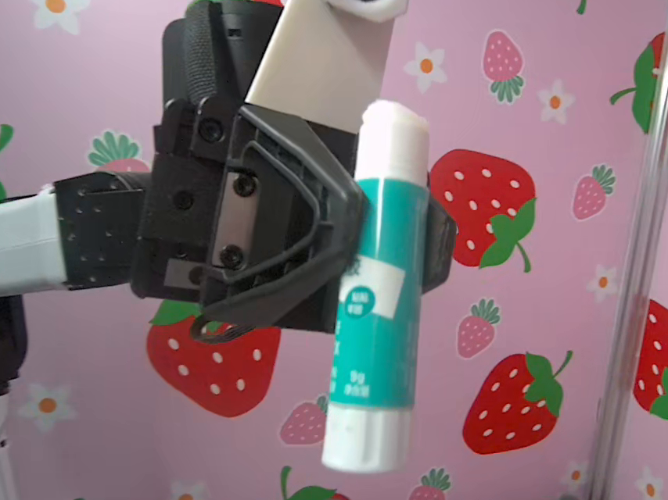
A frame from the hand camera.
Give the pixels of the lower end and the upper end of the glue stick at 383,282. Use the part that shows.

365,473 and 400,102

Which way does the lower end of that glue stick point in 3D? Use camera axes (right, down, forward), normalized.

(-0.12, 0.97, -0.21)

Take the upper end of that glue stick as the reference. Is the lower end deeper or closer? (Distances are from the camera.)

closer

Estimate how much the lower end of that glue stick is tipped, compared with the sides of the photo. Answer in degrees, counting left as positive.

5

